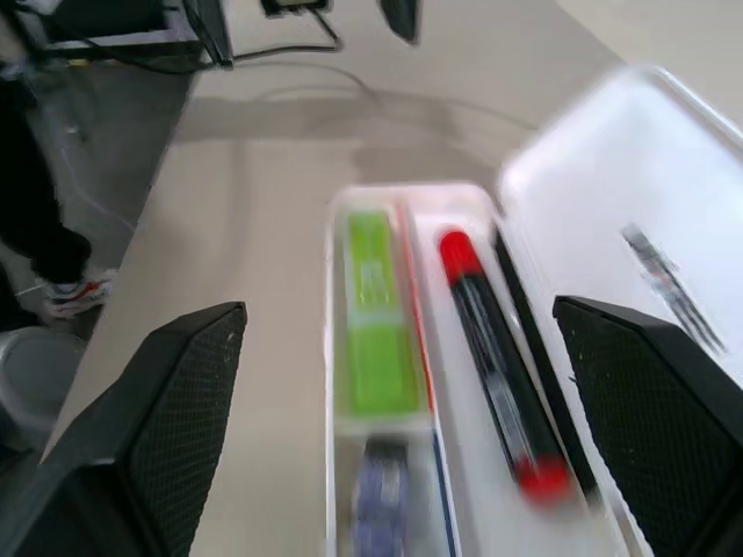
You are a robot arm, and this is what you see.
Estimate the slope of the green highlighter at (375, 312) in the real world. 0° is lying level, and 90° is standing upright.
1°
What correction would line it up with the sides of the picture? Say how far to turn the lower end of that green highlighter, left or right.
turn it 7° left
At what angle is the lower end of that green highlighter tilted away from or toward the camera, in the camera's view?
39° toward
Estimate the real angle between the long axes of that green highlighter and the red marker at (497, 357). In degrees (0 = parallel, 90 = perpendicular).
3°
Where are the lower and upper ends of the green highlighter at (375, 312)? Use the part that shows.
(387, 416) and (363, 211)
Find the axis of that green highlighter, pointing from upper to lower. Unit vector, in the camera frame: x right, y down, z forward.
[0.09, 0.75, -0.66]
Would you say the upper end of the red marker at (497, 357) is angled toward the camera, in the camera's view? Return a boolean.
false
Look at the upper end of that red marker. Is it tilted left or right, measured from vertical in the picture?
left
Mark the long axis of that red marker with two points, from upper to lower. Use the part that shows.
(451, 231) and (550, 502)
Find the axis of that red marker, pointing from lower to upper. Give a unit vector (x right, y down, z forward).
[-0.12, -0.72, 0.68]
